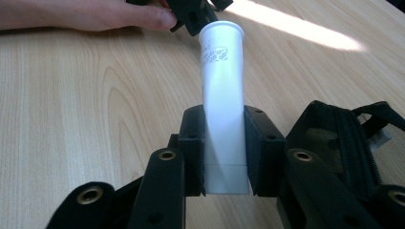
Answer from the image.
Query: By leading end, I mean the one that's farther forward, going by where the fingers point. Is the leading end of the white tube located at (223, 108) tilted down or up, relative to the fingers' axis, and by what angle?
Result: up by 54 degrees
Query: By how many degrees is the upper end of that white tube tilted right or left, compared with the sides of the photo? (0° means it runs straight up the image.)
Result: left by 2 degrees
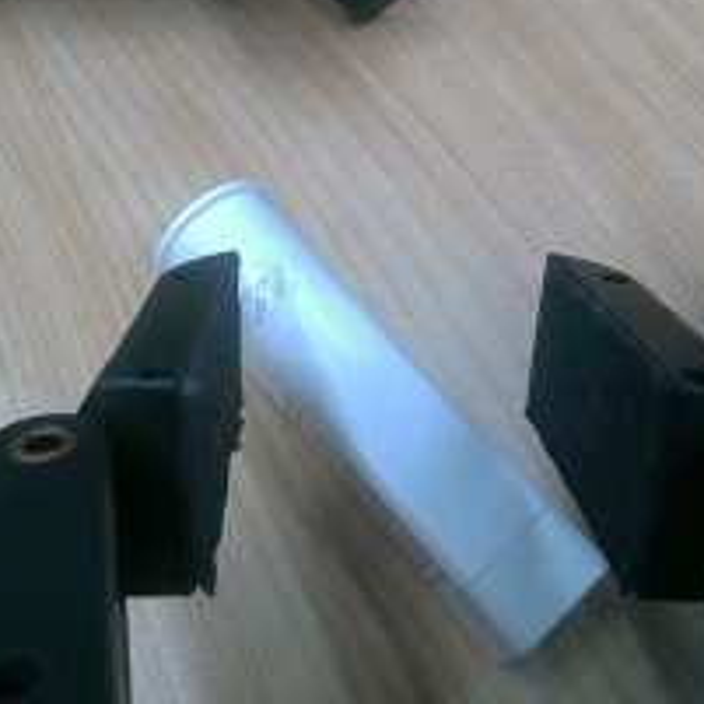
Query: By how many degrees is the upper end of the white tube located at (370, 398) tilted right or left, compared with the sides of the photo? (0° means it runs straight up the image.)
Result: left by 39 degrees
